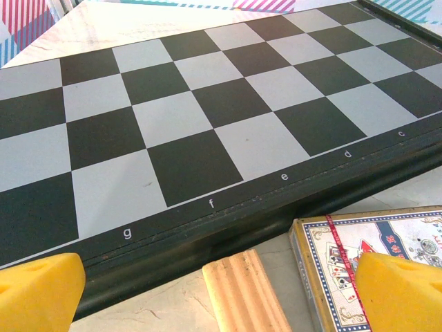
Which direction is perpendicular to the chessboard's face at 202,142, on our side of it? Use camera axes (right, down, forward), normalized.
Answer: [0.02, -0.62, -0.78]
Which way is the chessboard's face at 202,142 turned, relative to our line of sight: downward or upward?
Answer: up
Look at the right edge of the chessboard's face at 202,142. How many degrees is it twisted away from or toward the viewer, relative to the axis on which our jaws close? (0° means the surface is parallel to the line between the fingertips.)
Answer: away by 1 degree
